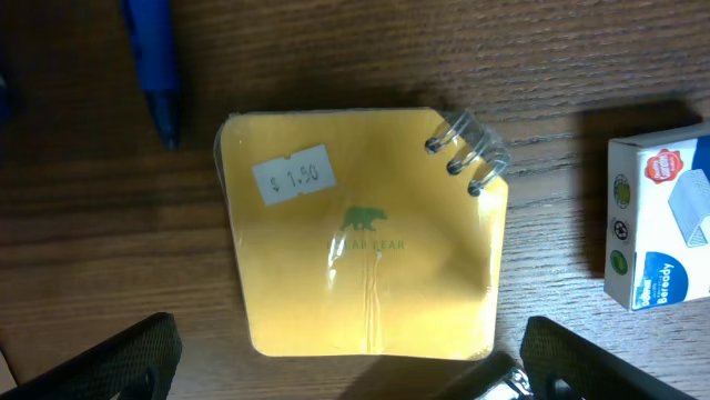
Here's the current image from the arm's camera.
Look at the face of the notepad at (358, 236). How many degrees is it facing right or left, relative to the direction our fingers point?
Left by 3°
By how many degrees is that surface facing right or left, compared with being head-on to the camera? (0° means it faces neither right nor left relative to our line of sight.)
Left by 2°
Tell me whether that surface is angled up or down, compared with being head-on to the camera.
Down
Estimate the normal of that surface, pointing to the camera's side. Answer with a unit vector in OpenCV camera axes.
[-0.04, 0.30, -0.95]
